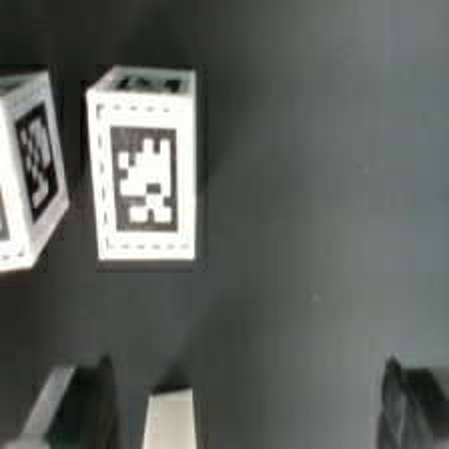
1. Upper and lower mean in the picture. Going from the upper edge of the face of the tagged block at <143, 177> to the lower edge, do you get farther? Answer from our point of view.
Yes
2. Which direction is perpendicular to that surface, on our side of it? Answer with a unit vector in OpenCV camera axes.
(0.07, 0.37, -0.93)
